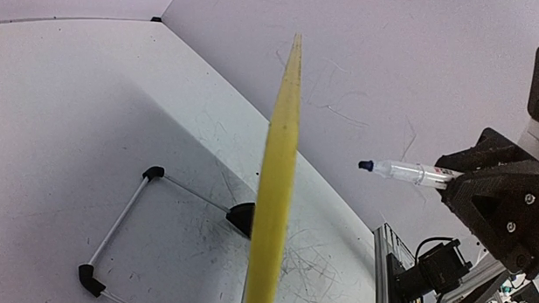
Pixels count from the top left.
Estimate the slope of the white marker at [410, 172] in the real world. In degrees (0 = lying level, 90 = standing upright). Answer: 28°
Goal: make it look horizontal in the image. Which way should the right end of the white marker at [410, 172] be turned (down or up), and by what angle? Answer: Turn it 9° up
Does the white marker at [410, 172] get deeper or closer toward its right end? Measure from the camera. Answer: Deeper
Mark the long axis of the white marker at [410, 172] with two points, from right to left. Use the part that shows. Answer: [460, 181] and [359, 164]
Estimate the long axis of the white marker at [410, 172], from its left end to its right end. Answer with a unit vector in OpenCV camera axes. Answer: [0.96, 0.11, 0.25]
